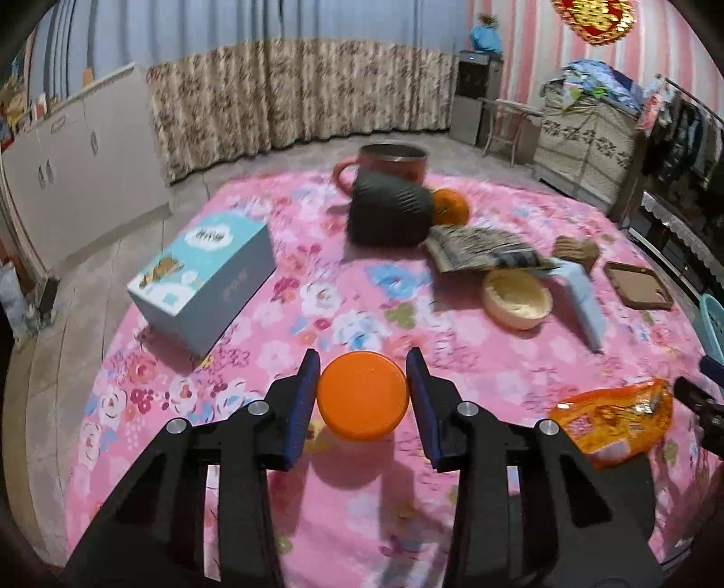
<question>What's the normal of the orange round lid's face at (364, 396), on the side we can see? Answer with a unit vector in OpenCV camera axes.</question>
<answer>[-0.05, -0.49, -0.87]</answer>
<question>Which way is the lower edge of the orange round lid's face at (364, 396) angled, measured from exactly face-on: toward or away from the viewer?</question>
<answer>toward the viewer</answer>
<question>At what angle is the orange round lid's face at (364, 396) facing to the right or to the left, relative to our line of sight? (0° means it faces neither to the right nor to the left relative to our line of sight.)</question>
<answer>3 degrees to the left</answer>
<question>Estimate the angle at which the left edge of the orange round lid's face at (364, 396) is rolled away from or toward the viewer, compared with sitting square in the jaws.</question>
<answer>4 degrees away from the viewer</answer>
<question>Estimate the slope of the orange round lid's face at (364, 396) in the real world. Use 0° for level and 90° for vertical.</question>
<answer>16 degrees</answer>
